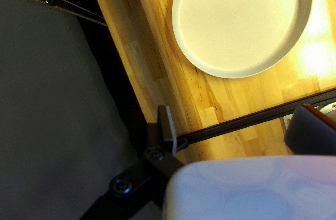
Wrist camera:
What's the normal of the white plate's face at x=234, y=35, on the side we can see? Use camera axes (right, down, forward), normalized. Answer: [-0.02, 0.24, -0.97]
